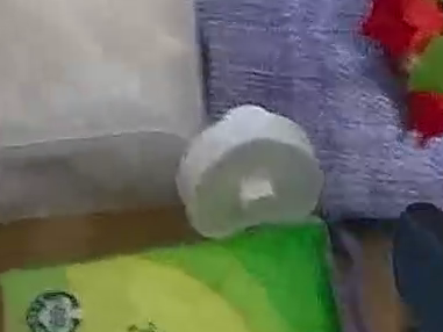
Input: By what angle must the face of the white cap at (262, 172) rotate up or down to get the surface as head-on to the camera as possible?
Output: turn it up by 27 degrees
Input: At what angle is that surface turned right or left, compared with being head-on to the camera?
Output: right by 12 degrees
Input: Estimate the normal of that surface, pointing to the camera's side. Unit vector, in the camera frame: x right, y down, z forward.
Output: (0.15, 0.45, -0.88)
